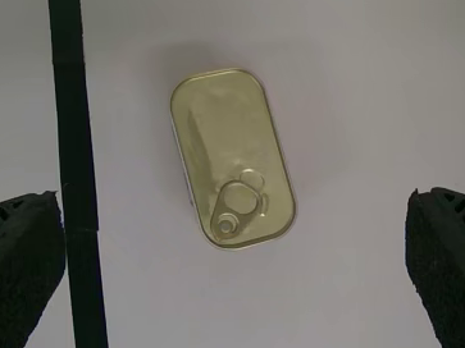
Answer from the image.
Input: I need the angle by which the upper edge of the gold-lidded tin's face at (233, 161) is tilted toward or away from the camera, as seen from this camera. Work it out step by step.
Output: Normal (right, down, forward): (0.11, -0.09, -0.99)
Result: away by 7°
